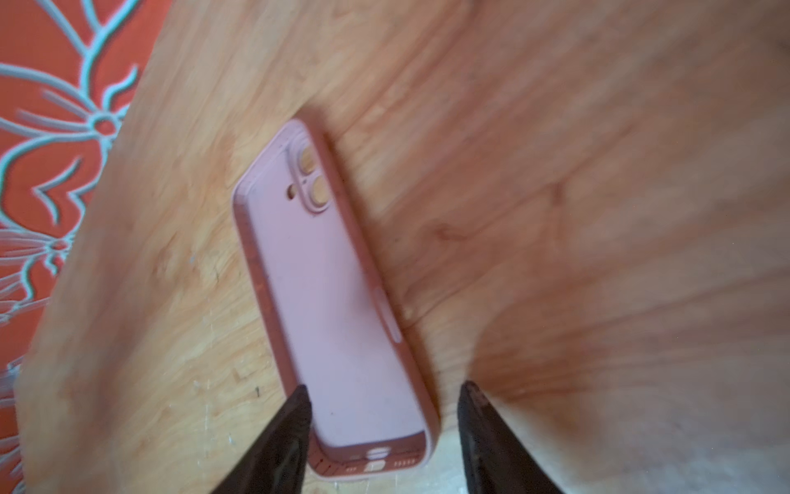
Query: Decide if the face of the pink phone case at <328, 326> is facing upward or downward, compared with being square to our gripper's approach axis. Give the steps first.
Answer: Normal (right, down, forward): x=-0.49, y=0.05, z=-0.87
Fingers: x=-0.04, y=-0.47, z=0.88
Result: Upward.
